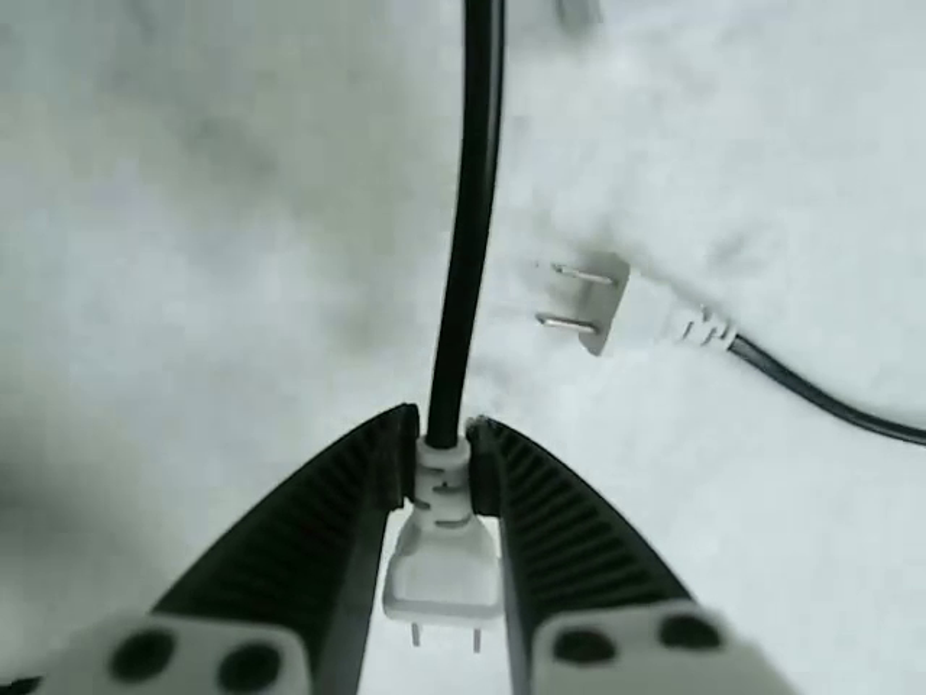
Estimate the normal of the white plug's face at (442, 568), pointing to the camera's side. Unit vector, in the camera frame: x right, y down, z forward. [-0.04, -0.05, -1.00]
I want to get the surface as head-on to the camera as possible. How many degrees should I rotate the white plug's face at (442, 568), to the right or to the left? turn it right by 4 deg
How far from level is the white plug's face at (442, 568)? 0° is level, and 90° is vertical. 23 deg
